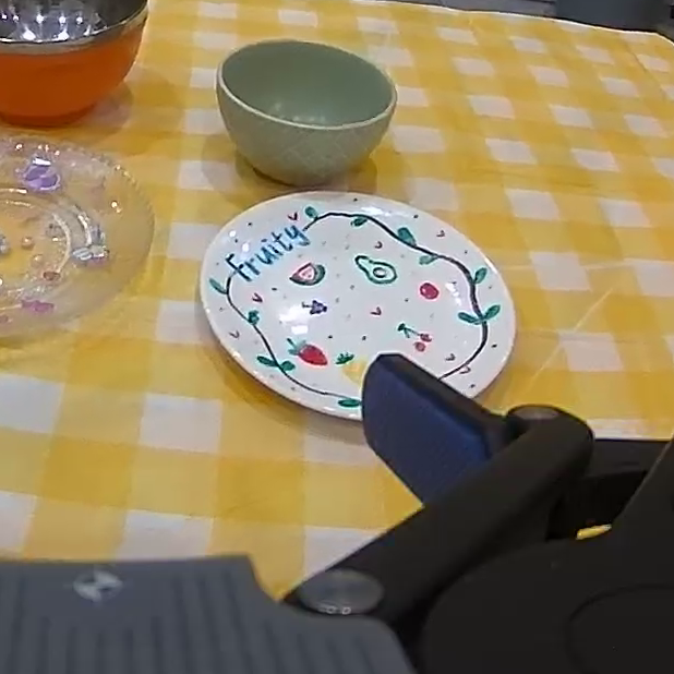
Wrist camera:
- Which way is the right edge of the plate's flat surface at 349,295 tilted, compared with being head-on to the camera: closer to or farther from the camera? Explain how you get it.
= Normal (right, down, forward): x=0.20, y=-0.65, z=-0.74
Result: Farther.
